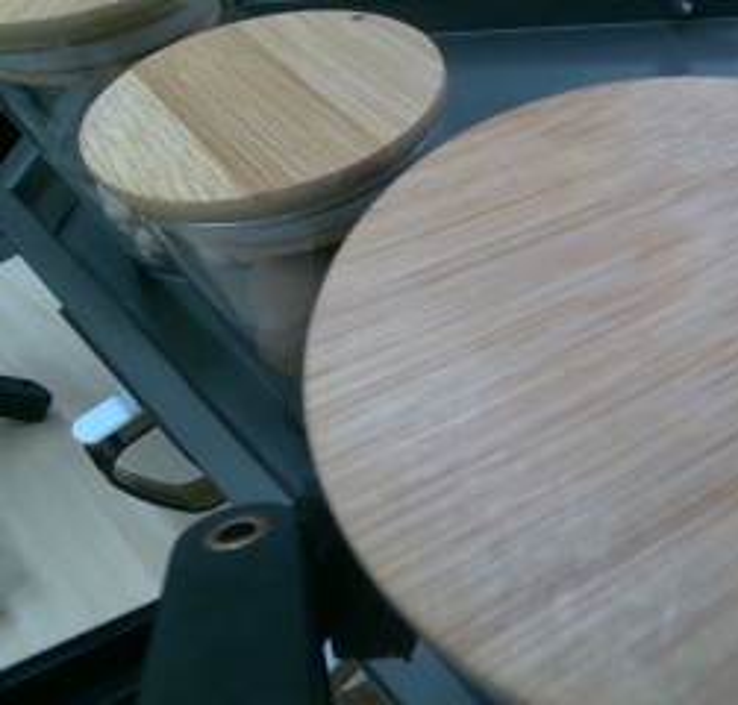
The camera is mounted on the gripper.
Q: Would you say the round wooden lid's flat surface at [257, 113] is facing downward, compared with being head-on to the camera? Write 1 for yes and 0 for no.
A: 0
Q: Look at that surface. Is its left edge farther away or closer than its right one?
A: farther away
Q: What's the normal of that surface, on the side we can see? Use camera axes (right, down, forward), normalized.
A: (-0.32, -0.56, -0.76)
